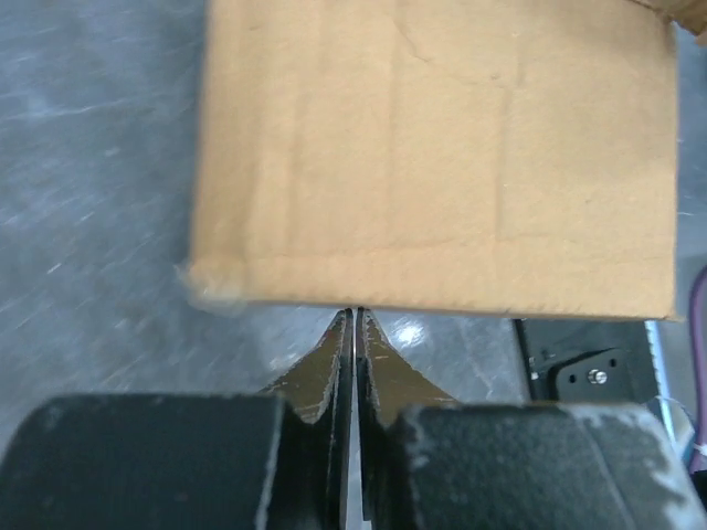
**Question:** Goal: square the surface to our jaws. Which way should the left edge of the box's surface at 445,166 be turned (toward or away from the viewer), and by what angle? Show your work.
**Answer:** Normal (right, down, forward): x=0.32, y=-0.05, z=-0.95
Line between the fingertips: x=1.00, y=-0.01, z=-0.02
Result: turn it away from the viewer by 20 degrees

